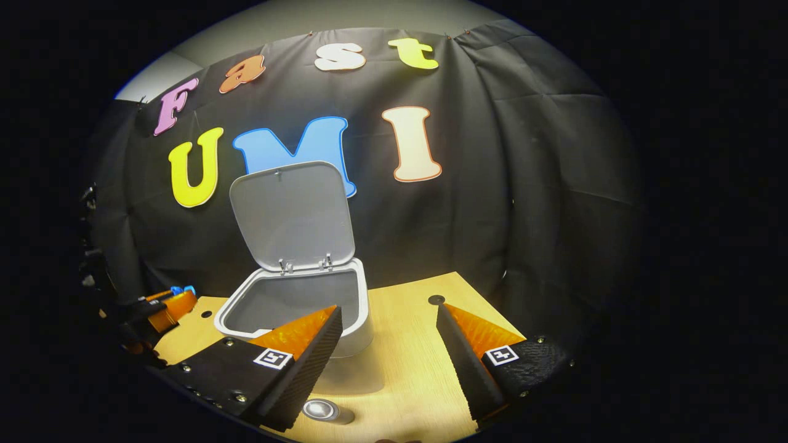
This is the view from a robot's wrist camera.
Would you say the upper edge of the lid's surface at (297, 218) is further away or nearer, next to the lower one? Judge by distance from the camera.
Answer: Nearer.
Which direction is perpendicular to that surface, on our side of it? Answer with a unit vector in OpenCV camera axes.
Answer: [0.21, 0.36, -0.91]
